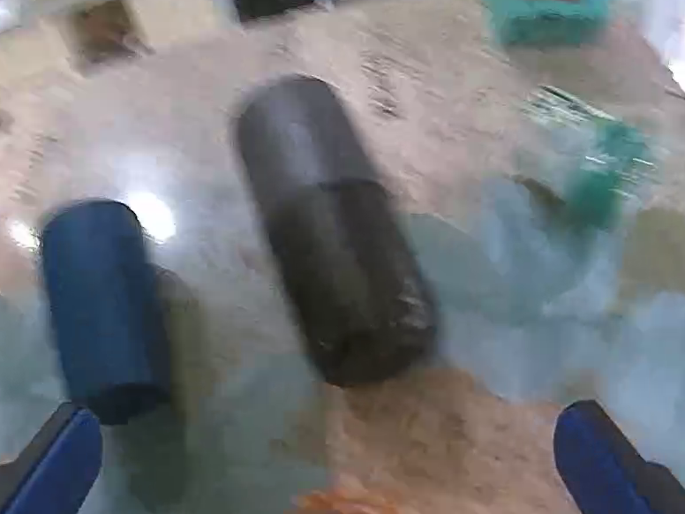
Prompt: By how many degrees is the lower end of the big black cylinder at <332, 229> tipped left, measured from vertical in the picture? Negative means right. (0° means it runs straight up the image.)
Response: -21

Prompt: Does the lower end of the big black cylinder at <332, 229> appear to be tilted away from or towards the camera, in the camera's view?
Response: towards

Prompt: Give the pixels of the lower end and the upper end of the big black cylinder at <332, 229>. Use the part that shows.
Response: <390, 377> and <274, 82>

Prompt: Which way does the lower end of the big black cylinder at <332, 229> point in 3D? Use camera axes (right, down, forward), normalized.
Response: x=0.32, y=0.82, z=-0.47

